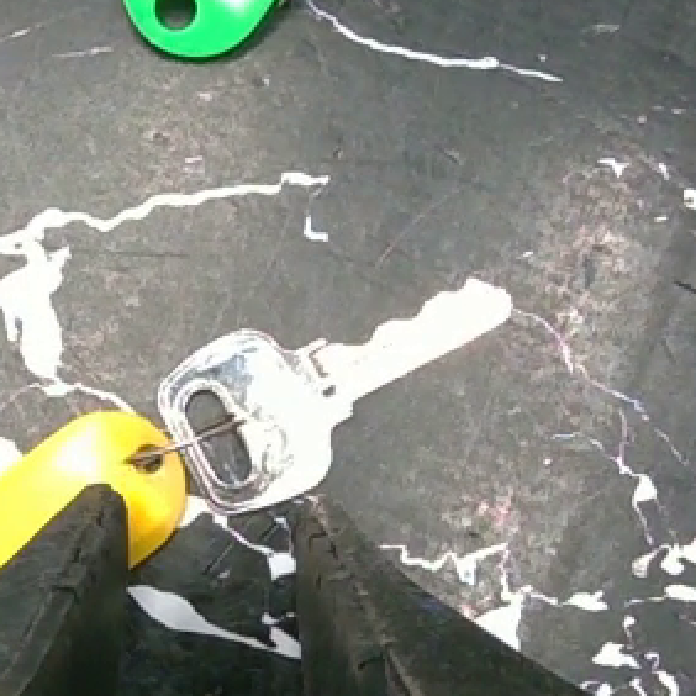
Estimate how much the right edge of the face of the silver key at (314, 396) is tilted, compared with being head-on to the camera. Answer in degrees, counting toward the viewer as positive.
-6

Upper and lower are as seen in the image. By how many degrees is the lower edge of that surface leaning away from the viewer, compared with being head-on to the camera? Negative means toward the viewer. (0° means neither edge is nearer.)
-5

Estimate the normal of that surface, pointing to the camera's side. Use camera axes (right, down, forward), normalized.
(0.14, -0.14, -0.98)

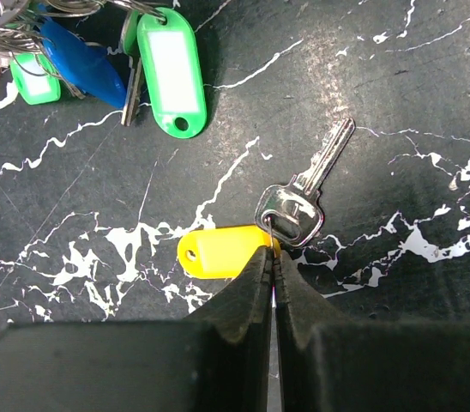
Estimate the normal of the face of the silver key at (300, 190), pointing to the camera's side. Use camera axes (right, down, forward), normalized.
(-0.46, 0.11, -0.88)

